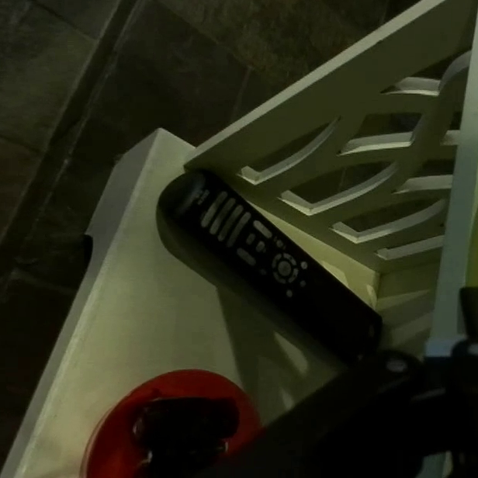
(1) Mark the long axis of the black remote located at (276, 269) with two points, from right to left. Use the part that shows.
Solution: (373, 351) and (172, 181)
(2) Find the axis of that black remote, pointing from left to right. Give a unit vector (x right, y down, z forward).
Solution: (0.70, 0.62, 0.35)
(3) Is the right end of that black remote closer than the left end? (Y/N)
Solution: N
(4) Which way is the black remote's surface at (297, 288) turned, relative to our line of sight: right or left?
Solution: right
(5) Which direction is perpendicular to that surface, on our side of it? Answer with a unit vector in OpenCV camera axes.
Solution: (0.53, -0.11, -0.84)
